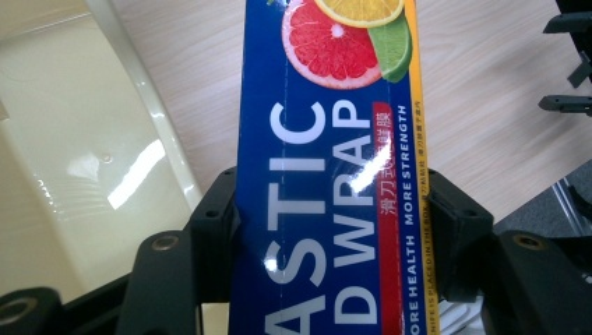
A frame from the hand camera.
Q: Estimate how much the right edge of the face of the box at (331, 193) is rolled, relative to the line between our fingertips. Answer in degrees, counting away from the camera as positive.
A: 2
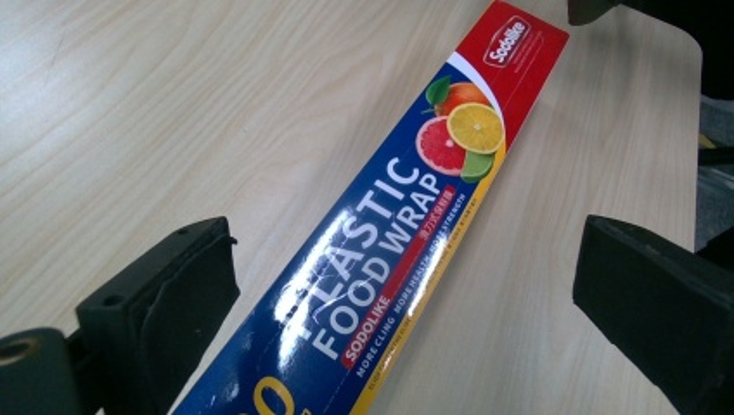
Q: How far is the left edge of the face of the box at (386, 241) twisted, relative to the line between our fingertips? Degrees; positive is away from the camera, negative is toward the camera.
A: -6
